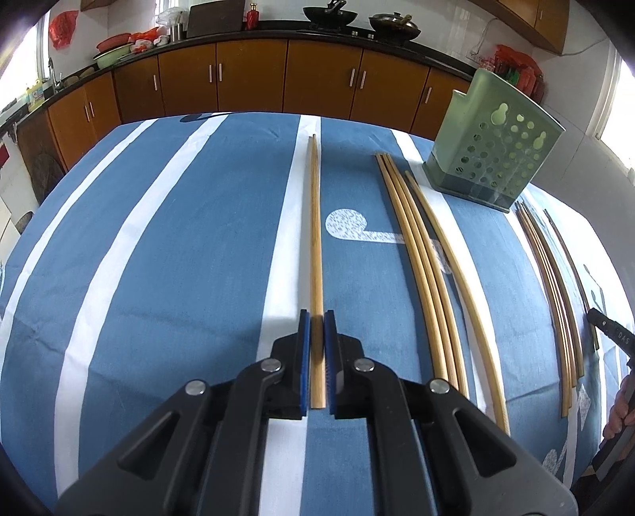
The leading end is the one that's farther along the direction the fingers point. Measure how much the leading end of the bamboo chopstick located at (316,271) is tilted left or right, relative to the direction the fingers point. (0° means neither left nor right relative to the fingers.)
left by 1 degree

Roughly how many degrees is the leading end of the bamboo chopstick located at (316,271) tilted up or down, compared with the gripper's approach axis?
up by 36 degrees

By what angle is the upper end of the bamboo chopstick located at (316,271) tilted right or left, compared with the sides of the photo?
left by 1 degree

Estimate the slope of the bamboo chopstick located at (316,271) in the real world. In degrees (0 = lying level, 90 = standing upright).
2 degrees

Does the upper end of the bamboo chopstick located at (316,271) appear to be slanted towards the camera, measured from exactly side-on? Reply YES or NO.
NO

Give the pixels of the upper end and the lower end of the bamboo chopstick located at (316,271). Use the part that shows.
(314,134) and (318,408)

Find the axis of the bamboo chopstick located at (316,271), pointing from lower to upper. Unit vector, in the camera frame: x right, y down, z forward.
[-0.02, -0.78, 0.63]

